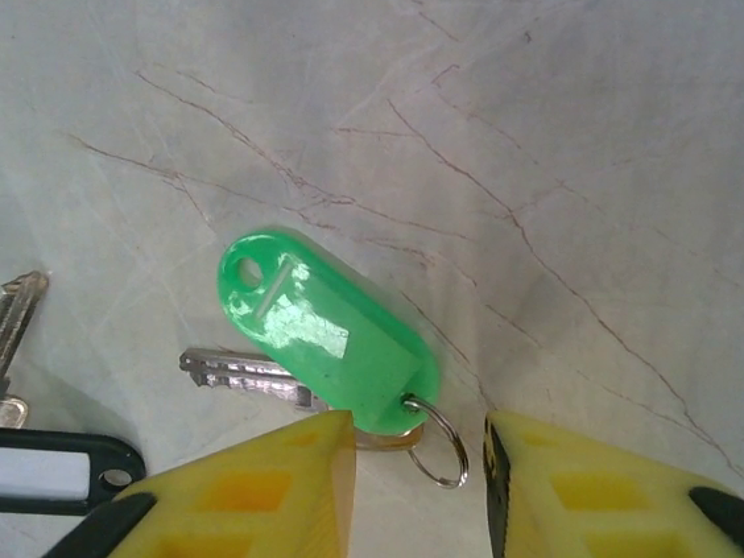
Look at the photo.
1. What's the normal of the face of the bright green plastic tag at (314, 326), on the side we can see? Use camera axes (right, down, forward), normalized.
[-0.37, 0.18, -0.91]
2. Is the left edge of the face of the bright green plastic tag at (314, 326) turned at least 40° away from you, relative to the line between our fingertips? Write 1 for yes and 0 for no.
0
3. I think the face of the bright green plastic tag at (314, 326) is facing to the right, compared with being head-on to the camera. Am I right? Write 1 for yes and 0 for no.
0
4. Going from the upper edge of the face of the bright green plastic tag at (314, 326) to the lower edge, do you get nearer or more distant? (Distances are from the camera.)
More distant.
